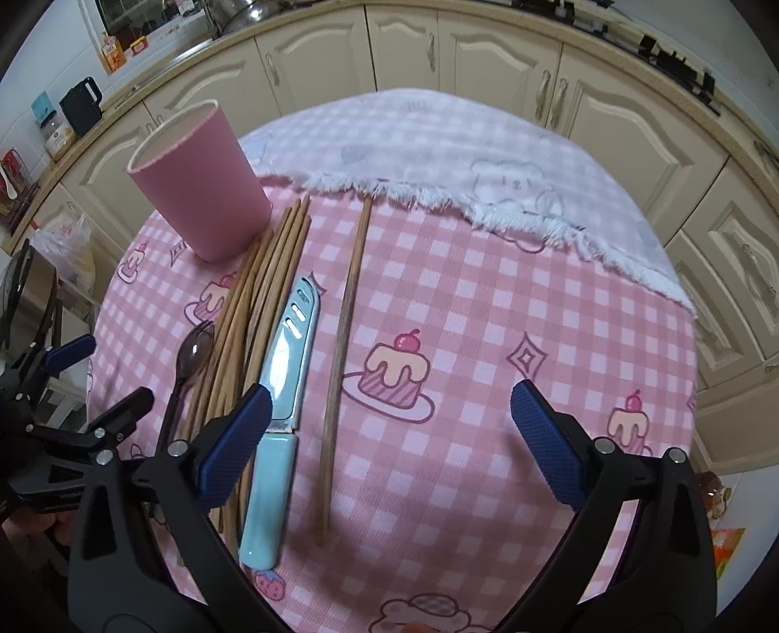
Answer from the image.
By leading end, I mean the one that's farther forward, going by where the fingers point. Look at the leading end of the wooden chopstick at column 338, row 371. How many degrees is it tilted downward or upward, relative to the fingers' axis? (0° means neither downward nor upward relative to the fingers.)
upward by 49°

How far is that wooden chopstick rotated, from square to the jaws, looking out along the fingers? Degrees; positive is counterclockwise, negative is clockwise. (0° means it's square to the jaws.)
-6

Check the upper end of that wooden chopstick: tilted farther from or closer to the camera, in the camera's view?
farther from the camera

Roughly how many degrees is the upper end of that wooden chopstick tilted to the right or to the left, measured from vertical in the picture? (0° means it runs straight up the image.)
to the right by 8°

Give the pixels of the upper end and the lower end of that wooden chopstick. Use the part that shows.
column 367, row 196 and column 319, row 544

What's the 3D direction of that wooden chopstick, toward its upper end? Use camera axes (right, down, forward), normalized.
(0.09, -0.92, 0.38)

